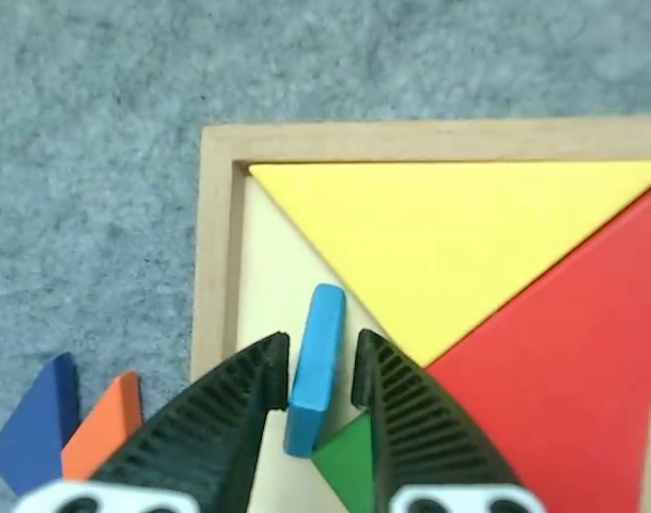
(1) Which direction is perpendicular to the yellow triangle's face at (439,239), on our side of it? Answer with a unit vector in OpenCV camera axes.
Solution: (-0.32, 0.01, -0.95)
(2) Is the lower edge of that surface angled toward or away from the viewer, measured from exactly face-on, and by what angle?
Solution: Toward the viewer by 1°
